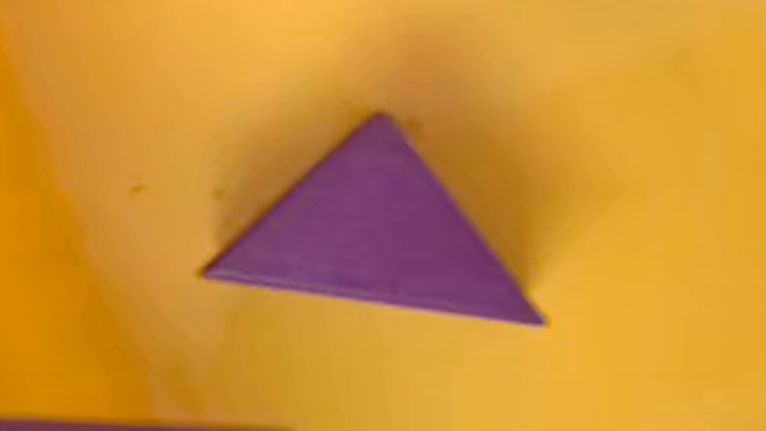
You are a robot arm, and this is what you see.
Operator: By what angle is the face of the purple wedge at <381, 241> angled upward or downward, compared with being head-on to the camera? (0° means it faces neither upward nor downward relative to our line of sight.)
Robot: down by 5°
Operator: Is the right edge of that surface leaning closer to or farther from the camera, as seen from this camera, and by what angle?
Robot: farther by 2°
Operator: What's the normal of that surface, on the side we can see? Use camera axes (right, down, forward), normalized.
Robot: (0.03, 0.07, -1.00)
